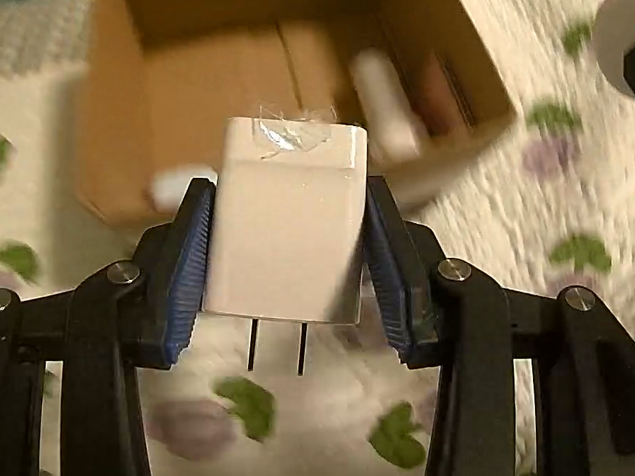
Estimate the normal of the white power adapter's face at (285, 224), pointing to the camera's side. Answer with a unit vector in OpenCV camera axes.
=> x=0.08, y=-0.11, z=-0.99
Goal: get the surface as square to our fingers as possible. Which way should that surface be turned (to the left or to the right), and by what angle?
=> 0 degrees
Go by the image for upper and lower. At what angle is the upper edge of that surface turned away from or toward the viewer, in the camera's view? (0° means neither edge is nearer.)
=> away by 8 degrees
